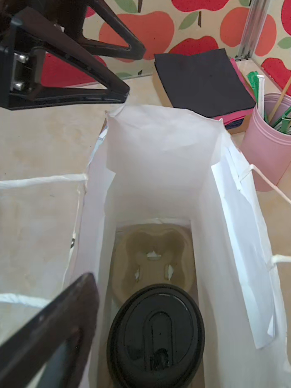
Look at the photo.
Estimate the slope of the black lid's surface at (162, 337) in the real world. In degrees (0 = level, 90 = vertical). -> 8 degrees
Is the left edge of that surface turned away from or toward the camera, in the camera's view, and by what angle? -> toward the camera by 7 degrees
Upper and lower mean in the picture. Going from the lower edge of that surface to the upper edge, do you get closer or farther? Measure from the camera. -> farther
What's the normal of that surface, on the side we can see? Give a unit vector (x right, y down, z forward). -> [0.08, -0.62, -0.78]
